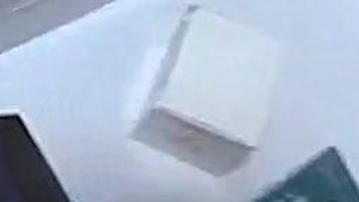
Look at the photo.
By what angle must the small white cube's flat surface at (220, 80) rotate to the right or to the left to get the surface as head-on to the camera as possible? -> Turn it 20 degrees left
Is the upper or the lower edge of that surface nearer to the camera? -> Lower
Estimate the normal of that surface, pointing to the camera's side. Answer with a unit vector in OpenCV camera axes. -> (0.29, -0.32, -0.90)
